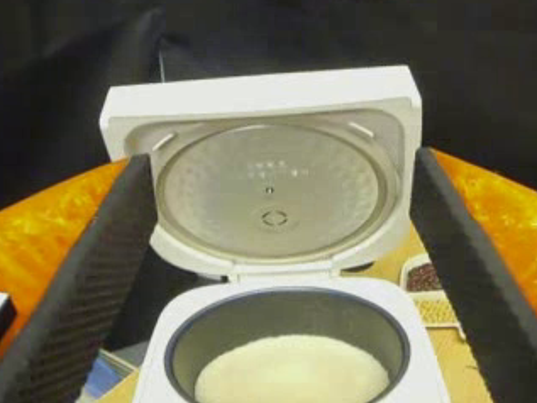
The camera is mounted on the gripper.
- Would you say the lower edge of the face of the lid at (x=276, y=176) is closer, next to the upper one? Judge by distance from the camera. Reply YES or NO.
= NO
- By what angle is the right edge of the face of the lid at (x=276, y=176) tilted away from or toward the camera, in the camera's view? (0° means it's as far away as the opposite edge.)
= Toward the camera by 8 deg
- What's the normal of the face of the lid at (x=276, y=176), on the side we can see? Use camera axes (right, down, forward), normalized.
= (-0.11, 0.77, -0.63)
